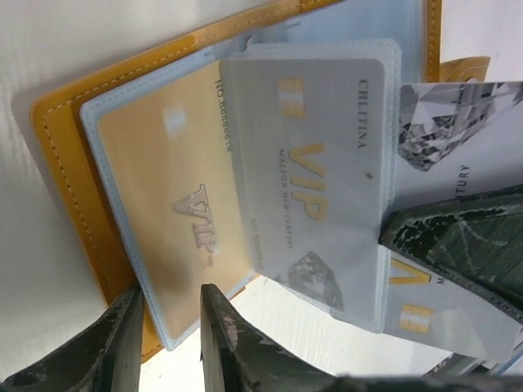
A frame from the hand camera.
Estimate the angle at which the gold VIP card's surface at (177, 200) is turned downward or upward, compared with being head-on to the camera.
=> Down by 16°
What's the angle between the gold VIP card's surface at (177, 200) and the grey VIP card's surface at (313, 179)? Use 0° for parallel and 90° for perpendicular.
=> 83°
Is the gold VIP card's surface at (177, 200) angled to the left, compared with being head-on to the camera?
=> Nope
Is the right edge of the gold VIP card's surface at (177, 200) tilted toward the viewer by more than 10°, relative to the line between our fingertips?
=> Nope
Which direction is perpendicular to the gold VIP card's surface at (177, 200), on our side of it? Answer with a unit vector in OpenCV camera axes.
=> (0.70, 0.23, -0.67)
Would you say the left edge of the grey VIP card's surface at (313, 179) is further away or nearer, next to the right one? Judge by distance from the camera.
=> Further away
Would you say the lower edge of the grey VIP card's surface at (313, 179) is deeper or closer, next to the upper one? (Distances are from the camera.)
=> Deeper
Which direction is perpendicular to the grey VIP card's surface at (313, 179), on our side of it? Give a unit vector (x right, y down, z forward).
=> (-0.61, 0.43, -0.67)
